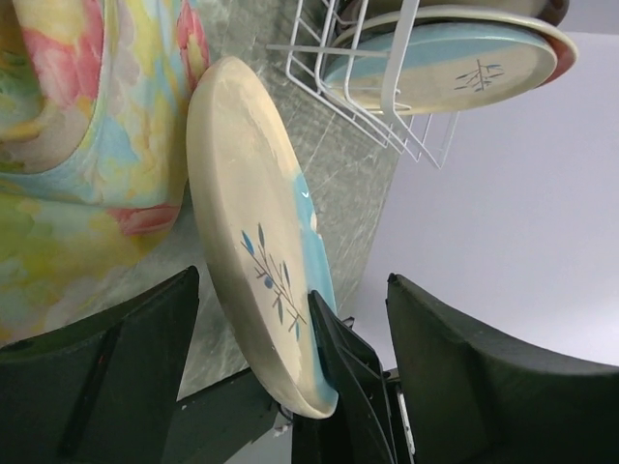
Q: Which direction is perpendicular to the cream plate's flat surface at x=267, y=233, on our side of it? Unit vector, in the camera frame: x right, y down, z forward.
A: x=0.96, y=-0.24, z=-0.17
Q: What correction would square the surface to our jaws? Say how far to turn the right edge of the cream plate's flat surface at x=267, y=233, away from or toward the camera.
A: turn it 72° toward the camera
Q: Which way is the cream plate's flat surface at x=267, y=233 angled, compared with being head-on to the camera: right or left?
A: right
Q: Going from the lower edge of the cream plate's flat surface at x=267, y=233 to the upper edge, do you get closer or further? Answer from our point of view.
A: further
